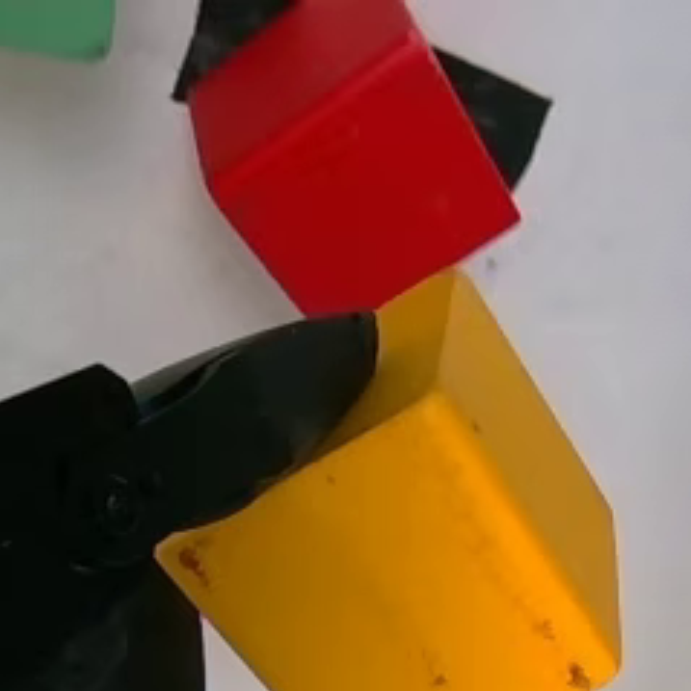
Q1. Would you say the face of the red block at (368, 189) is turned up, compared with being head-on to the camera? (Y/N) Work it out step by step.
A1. Normal (right, down, forward): [0.12, 0.60, -0.79]
Result: N

